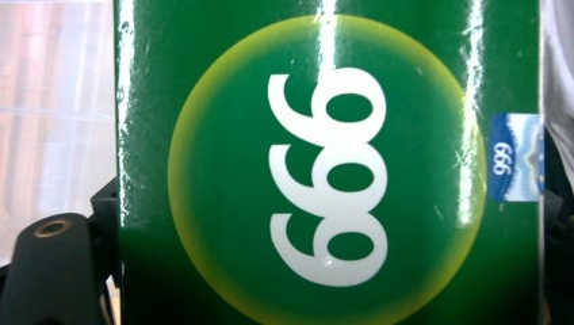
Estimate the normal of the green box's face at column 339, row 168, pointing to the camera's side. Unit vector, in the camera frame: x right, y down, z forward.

x=-0.05, y=0.04, z=-1.00

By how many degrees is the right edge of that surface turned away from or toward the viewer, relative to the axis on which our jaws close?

3° toward the viewer

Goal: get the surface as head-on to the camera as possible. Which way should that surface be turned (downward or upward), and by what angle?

Turn it 3° upward

